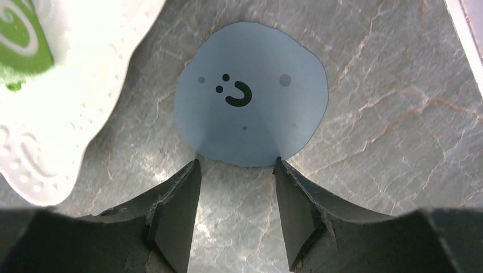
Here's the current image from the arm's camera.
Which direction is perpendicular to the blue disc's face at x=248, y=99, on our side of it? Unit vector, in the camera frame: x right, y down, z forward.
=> x=0.02, y=0.23, z=-0.97
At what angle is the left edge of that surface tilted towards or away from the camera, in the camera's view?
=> 3° towards
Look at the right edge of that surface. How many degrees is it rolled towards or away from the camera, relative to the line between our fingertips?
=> 1° away
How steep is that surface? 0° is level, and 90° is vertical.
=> 0°
